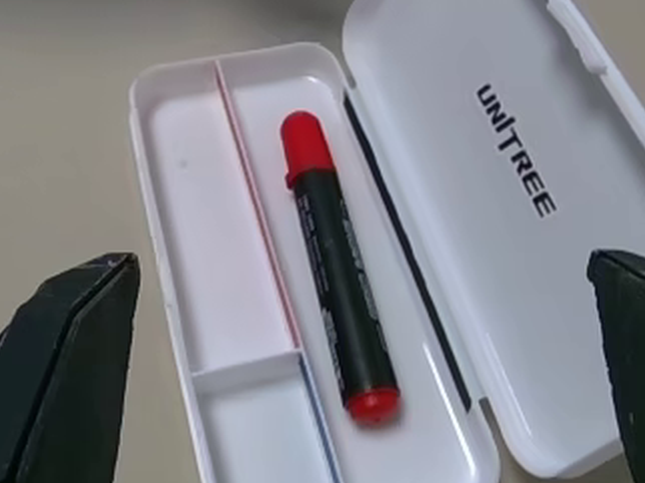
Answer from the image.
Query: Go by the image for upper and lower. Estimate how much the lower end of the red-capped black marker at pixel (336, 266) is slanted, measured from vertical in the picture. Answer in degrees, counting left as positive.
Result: -16
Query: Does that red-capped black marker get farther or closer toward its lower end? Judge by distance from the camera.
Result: Closer
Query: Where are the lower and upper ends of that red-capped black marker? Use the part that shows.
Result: (379, 423) and (293, 112)
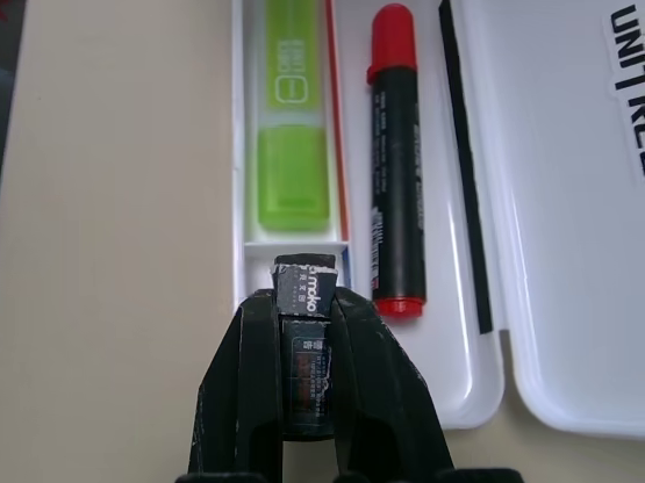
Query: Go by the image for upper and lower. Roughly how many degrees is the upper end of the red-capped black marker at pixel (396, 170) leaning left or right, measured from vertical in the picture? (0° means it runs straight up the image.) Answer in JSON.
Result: {"direction": "left", "degrees": 1}
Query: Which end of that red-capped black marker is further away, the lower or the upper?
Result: The upper end
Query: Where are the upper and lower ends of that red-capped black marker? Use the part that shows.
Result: (392, 4) and (399, 317)
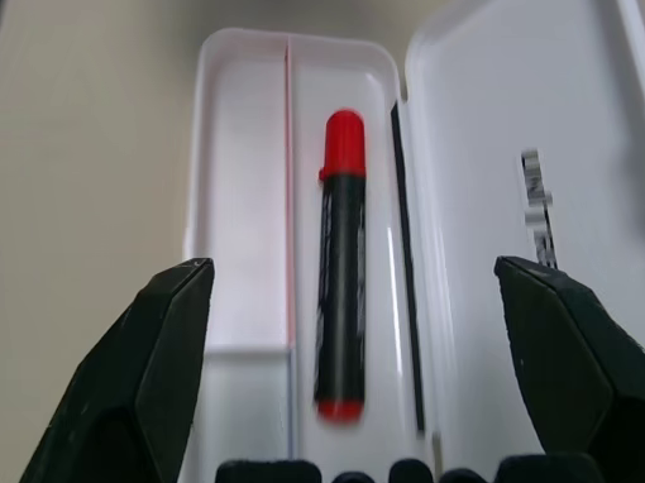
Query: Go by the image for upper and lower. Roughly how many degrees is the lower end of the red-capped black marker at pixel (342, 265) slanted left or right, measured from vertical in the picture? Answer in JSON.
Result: {"direction": "left", "degrees": 1}
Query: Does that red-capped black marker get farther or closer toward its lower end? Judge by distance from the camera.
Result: Closer
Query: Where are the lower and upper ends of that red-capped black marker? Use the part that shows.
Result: (338, 422) and (346, 110)
